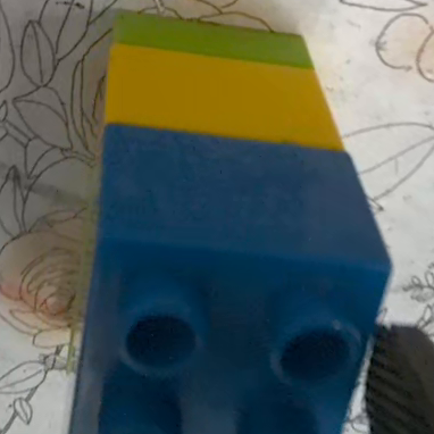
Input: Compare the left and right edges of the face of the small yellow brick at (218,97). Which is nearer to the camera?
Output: the left edge
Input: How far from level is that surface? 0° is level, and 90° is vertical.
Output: 89 degrees
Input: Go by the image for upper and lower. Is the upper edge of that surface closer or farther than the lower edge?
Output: farther
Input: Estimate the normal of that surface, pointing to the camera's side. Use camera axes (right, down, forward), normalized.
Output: (0.15, -0.77, -0.62)
